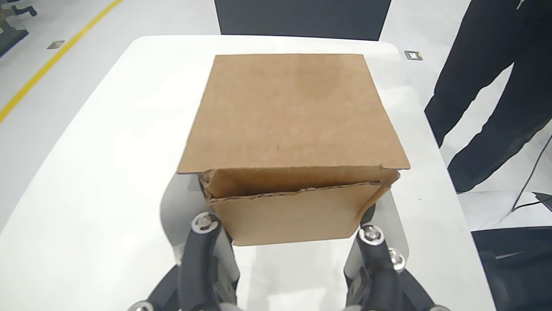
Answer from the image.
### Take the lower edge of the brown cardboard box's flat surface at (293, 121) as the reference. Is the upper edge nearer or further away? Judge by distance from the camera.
further away

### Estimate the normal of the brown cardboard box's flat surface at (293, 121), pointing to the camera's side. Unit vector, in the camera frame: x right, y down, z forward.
x=-0.04, y=-0.66, z=-0.75

